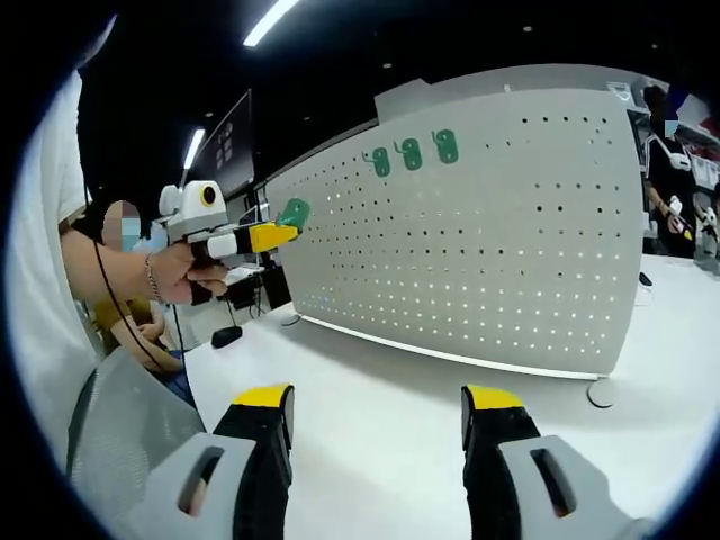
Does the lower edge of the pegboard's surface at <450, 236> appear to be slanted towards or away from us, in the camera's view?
Away from us.
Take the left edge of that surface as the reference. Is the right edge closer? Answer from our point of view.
Yep.
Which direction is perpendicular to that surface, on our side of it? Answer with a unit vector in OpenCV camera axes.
[-0.66, 0.31, -0.69]
